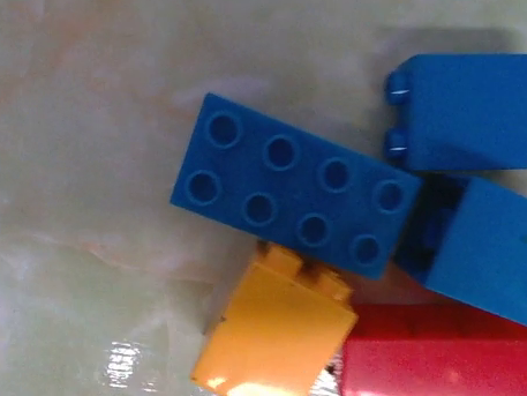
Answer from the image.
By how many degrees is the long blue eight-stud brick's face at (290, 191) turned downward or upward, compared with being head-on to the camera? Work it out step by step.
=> Normal (right, down, forward): (-0.02, 0.05, -1.00)
Result: 2 degrees down
